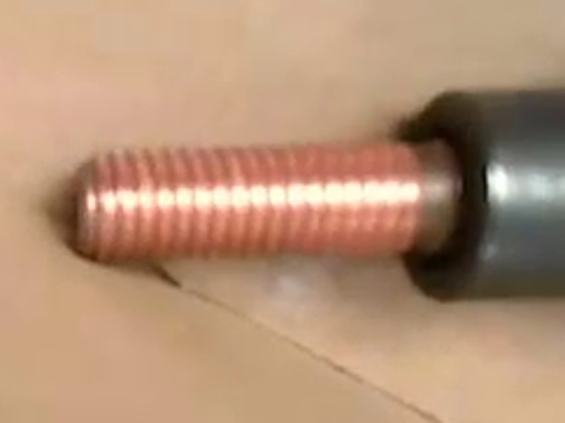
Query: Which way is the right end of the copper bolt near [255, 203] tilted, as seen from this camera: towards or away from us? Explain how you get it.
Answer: Ends: right [458, 201]; left [75, 204]
Axis, left to right (right, down, forward): (0.97, 0.03, 0.23)
Result: Away
